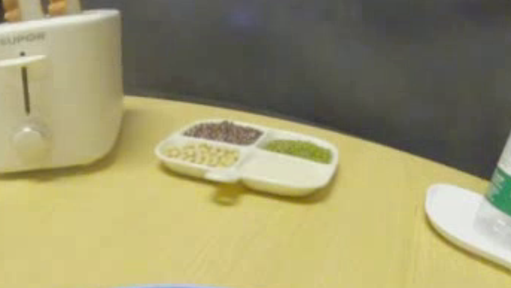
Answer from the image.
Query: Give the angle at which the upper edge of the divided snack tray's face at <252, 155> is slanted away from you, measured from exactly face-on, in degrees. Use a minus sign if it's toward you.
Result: 67
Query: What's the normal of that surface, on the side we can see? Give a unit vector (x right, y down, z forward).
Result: x=0.15, y=-0.92, z=-0.36
